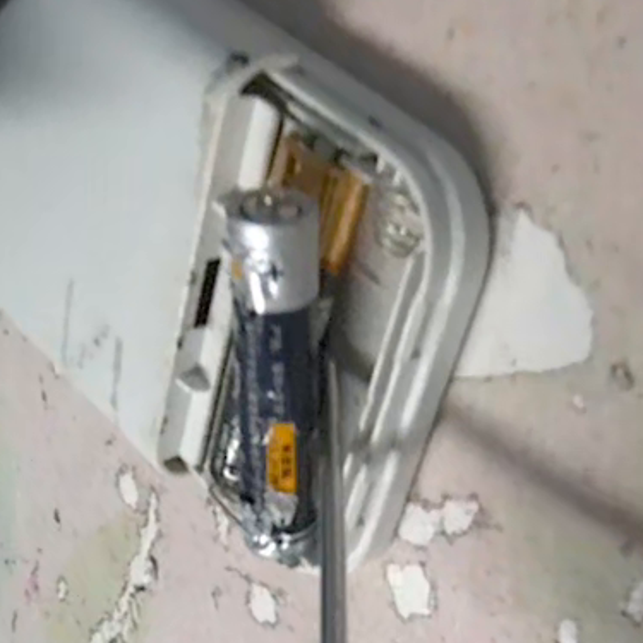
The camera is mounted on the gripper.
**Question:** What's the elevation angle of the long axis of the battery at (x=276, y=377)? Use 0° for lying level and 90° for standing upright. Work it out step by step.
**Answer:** Ends: upper (x=276, y=187); lower (x=275, y=560)
Axis, lower to upper (right, down, forward): [0.02, -0.98, -0.21]
Up: [-0.71, 0.12, -0.69]
Result: 1°.

